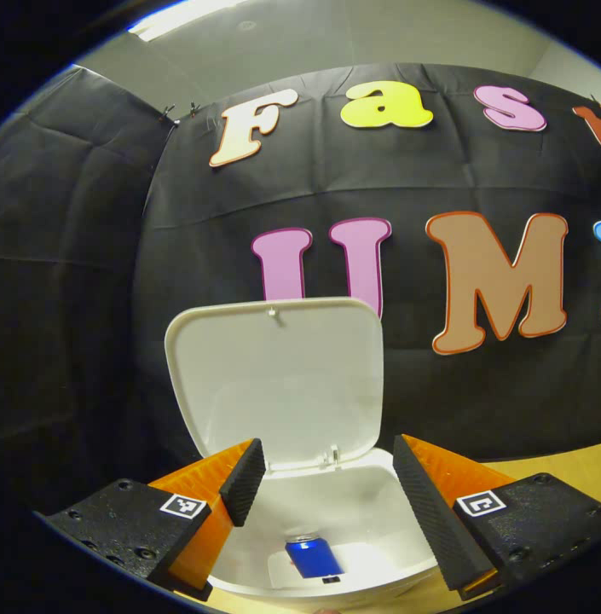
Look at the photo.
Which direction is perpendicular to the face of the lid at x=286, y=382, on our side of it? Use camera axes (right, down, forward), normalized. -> (0.16, 0.13, -0.98)
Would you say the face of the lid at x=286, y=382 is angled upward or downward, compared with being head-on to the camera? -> Down
